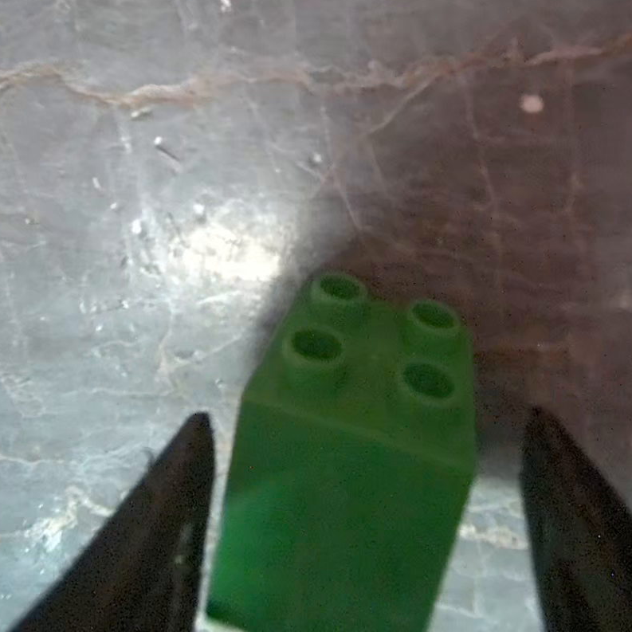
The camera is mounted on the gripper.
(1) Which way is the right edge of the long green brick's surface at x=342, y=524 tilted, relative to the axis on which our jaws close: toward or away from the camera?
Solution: Toward the camera.
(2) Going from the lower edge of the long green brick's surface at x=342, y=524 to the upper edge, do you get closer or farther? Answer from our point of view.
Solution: Closer.
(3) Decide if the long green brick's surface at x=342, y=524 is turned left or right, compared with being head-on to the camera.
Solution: Left.
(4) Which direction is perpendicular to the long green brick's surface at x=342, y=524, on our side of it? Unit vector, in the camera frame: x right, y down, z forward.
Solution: [-0.22, 0.49, -0.84]
